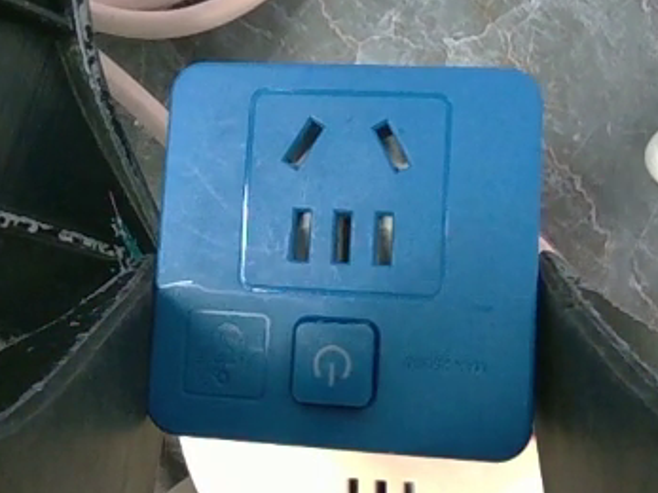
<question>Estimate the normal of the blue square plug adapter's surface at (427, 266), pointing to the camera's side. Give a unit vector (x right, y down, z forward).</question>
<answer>[-0.13, 0.00, -0.99]</answer>
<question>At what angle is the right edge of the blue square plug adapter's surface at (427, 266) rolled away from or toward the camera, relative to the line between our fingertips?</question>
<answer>6° toward</answer>
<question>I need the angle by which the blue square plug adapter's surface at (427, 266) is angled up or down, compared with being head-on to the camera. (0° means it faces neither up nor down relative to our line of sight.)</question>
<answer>1° down</answer>
